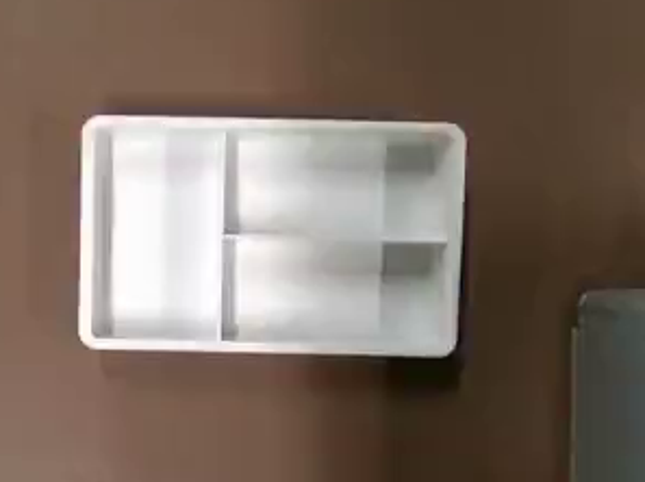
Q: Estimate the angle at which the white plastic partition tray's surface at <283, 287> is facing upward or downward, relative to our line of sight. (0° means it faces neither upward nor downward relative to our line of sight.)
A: 1° up.
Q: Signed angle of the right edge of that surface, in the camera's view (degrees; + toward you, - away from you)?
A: -7
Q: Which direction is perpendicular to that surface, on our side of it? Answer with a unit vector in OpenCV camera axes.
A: (0.16, -0.06, -0.99)
